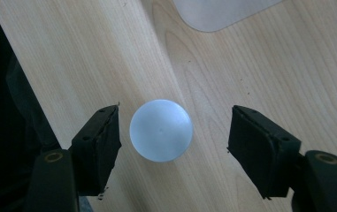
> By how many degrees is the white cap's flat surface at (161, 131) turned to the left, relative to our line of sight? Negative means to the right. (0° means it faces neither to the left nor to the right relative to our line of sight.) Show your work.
Normal (right, down, forward): x=0.00, y=-0.11, z=-0.99
Result: 2
